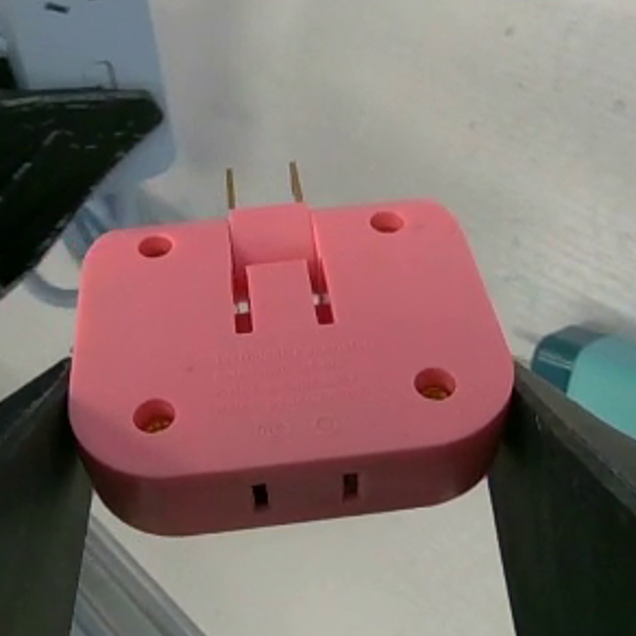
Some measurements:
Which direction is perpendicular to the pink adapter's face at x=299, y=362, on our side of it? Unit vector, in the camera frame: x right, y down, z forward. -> [0.01, -0.67, -0.74]
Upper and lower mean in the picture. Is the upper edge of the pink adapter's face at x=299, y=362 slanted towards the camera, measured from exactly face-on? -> No.
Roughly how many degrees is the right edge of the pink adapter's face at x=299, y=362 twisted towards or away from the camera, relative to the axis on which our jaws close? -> 0°.
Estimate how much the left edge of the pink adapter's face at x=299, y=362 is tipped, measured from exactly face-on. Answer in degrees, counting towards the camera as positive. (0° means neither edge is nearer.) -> 0
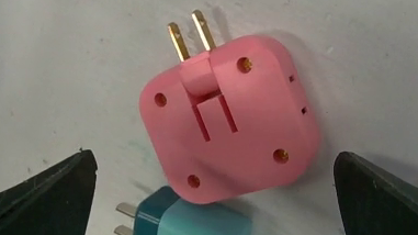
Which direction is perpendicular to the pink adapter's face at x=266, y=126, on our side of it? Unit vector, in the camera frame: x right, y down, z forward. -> [-0.44, 0.23, -0.87]
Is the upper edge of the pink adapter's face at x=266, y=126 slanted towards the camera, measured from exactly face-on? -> Yes.
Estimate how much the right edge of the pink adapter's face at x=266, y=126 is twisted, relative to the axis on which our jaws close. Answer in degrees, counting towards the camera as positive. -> 25
